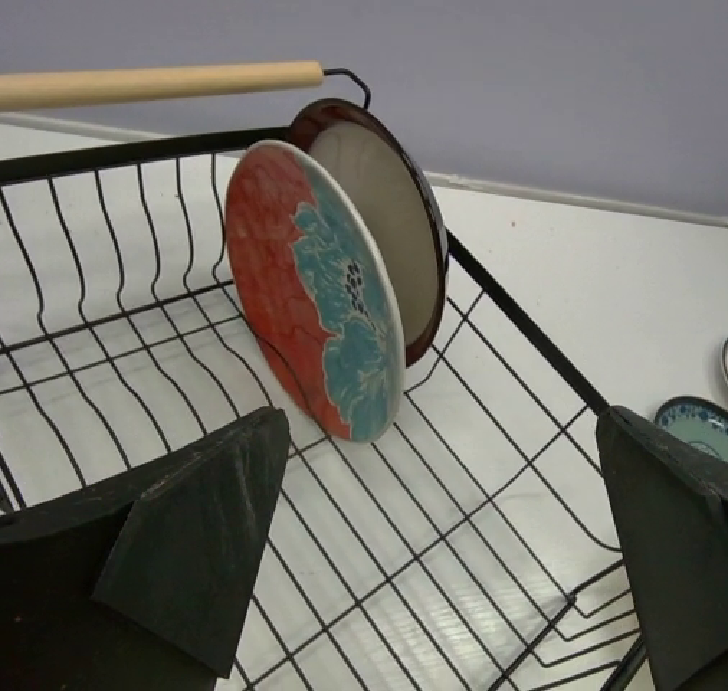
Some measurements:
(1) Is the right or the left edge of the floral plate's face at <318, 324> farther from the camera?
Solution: Left.
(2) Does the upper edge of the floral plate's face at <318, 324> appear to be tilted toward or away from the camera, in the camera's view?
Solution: Toward.
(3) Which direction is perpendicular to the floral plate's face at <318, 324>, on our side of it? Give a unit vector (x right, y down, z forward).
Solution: x=-0.81, y=0.23, z=-0.54
